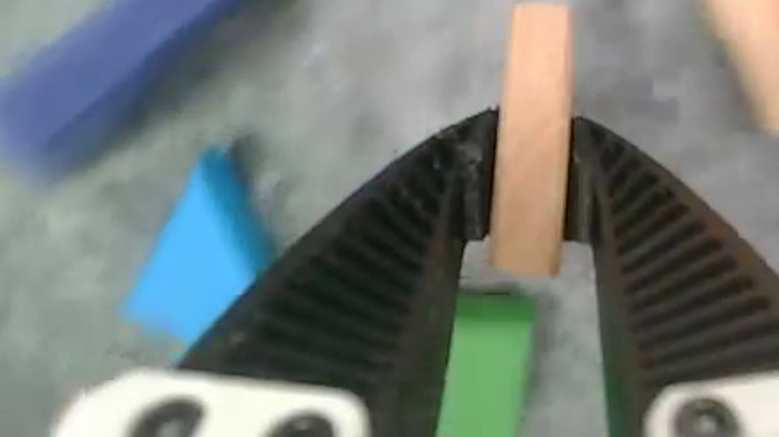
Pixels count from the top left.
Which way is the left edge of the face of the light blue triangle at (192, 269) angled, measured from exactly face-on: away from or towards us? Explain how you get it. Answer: Normal (right, down, forward): x=-0.19, y=0.60, z=-0.78
Result: Away.
